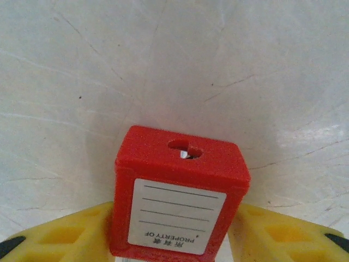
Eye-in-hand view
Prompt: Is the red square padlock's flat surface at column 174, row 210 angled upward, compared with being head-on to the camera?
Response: no

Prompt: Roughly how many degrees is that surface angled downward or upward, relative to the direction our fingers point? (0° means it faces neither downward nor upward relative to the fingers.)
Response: 0°

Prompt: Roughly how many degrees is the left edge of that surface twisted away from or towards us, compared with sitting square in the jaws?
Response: away from us by 2°

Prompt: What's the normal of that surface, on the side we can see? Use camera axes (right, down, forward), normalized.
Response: [-0.02, 0.44, -0.90]

